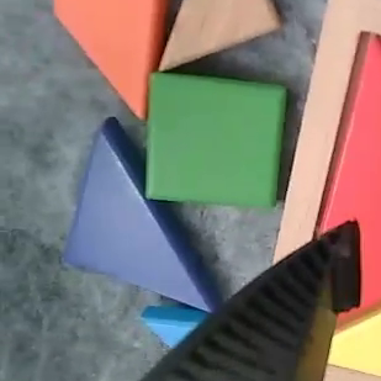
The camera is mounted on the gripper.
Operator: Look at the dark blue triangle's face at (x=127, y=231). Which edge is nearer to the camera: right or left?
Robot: the right edge
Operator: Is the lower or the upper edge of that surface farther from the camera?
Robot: the lower edge
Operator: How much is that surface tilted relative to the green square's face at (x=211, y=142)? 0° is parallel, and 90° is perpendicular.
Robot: 10°
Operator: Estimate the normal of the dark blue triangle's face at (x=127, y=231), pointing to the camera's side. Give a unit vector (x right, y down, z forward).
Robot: [-0.37, 0.35, -0.86]
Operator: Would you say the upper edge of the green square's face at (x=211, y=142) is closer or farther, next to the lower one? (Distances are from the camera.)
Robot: closer
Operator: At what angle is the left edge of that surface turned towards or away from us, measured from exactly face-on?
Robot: away from us by 11°
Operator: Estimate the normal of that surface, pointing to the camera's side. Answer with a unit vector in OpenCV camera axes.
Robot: [-0.21, 0.32, -0.92]
